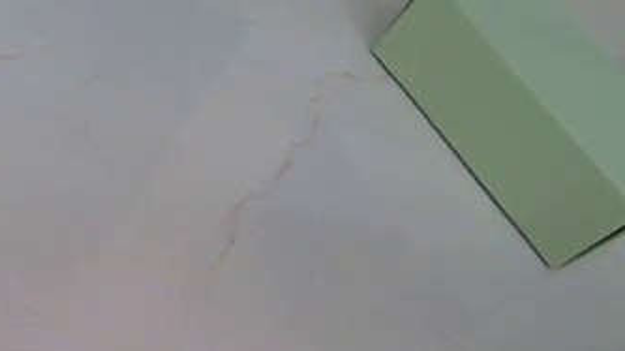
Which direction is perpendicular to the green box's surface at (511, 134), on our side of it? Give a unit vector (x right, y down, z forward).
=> (-0.52, 0.13, -0.84)
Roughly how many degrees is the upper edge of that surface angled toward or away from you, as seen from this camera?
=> Toward me by 6 degrees.
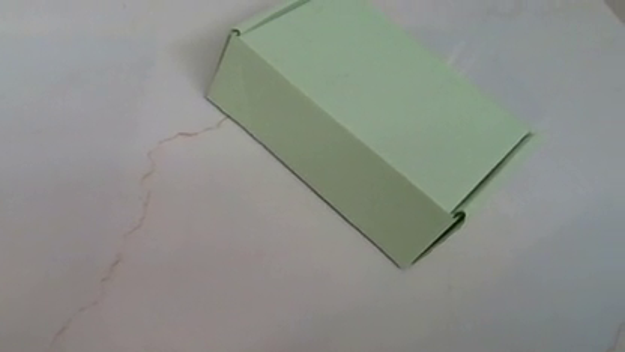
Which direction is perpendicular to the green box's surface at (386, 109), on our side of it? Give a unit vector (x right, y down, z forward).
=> (0.42, -0.66, -0.63)
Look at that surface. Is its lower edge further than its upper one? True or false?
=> False.
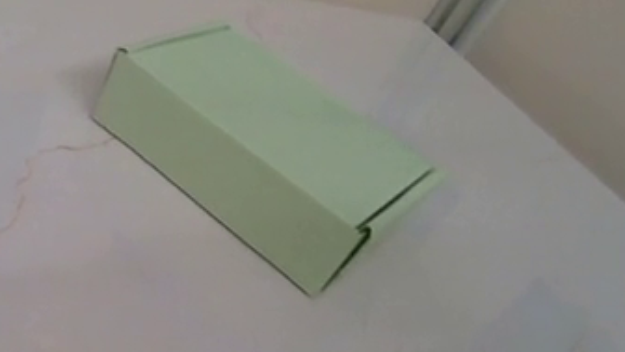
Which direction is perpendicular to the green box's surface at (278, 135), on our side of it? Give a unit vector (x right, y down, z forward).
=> (0.47, -0.75, -0.46)
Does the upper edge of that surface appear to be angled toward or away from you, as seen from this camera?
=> Away from me.
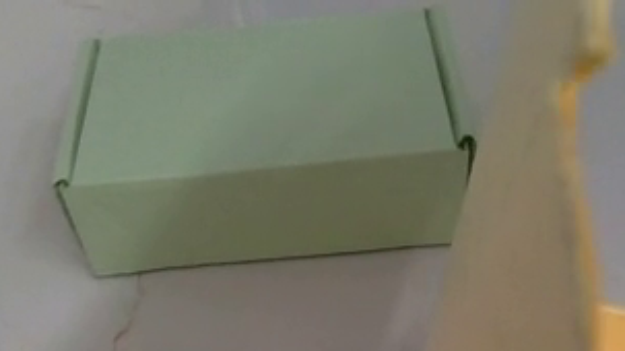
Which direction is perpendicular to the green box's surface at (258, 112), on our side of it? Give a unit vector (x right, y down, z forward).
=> (-0.10, -0.81, -0.58)
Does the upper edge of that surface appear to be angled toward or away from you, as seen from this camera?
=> Away from me.
